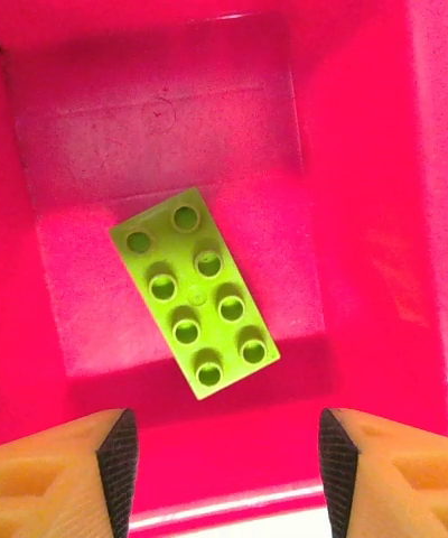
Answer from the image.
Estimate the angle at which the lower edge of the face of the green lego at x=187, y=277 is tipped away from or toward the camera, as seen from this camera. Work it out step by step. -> Normal (right, down, forward): [0.11, 0.11, -0.99]
Result: 7° away from the camera
